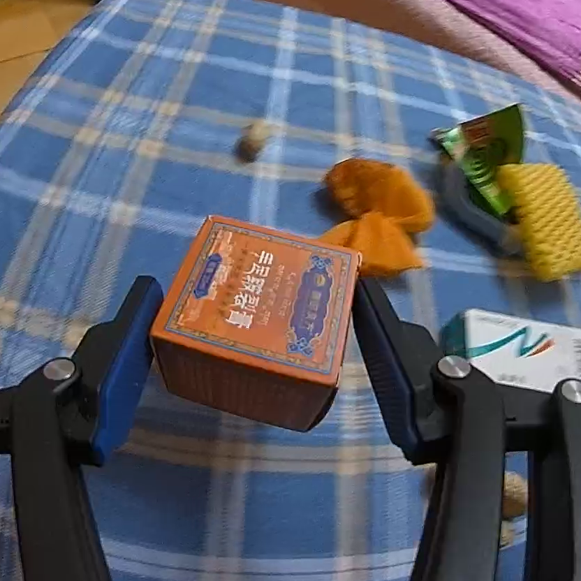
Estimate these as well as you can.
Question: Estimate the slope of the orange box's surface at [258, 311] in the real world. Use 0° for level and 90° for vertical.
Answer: 9°

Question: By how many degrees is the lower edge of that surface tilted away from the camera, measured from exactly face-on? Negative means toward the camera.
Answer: -30

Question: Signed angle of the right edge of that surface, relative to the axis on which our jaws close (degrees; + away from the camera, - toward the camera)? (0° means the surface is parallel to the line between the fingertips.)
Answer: 2

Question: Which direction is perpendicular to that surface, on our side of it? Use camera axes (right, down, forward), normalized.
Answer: (0.10, -0.54, -0.84)

